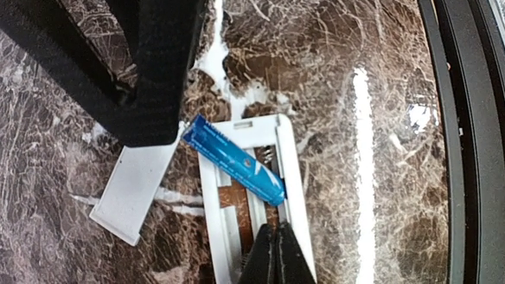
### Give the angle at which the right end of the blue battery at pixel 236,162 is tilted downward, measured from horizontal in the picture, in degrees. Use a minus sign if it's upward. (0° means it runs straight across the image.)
39

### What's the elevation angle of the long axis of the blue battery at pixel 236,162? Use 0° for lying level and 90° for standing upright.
20 degrees

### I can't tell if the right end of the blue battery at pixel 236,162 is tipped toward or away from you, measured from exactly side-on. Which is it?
Away

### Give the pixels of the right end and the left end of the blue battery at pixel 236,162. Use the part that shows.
283,199 and 190,124

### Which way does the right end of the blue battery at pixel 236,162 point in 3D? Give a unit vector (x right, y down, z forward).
x=0.76, y=0.63, z=0.19

